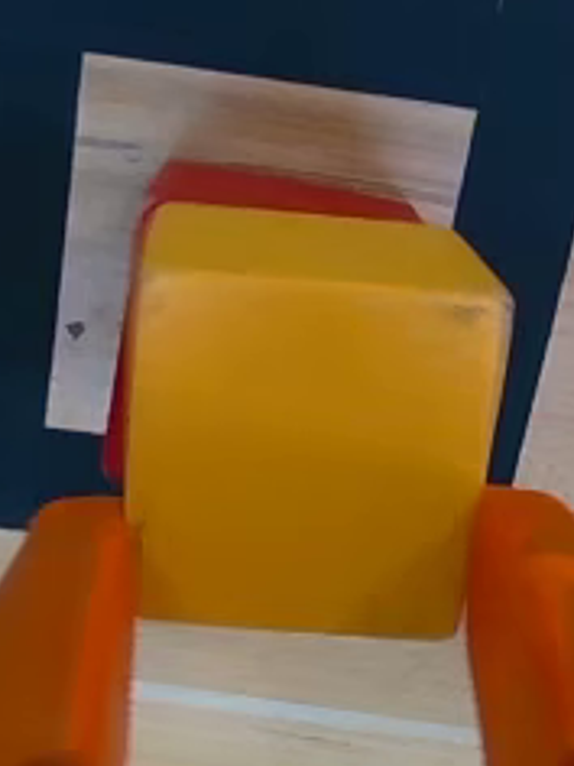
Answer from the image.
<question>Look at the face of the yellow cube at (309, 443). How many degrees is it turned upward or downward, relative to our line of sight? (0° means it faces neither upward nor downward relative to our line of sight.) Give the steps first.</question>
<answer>Normal (right, down, forward): x=0.01, y=0.28, z=-0.96
Result: down by 19°</answer>
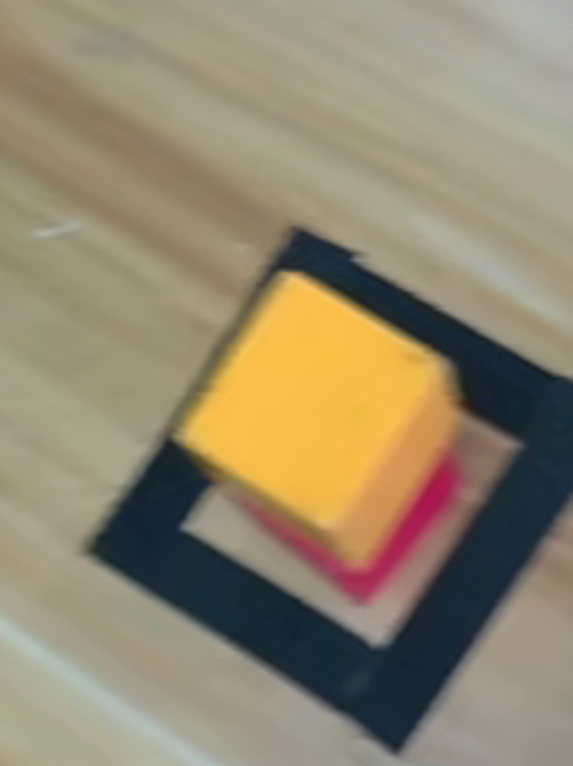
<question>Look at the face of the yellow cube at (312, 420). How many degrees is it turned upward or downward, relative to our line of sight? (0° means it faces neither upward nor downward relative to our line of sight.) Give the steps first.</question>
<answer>Normal (right, down, forward): x=-0.22, y=-0.35, z=-0.91
Result: up by 19°</answer>
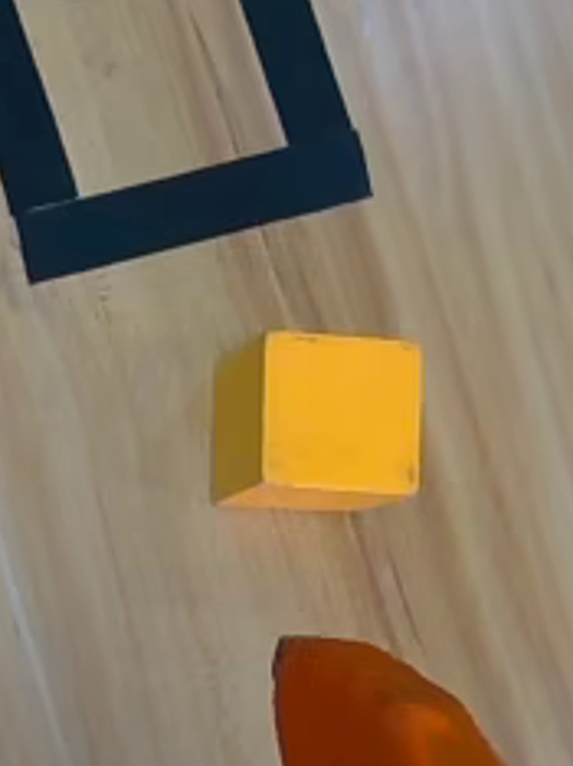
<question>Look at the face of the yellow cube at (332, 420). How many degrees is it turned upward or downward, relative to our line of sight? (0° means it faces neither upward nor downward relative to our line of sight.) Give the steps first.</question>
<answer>Normal (right, down, forward): x=0.36, y=-0.22, z=-0.91
Result: up by 12°</answer>
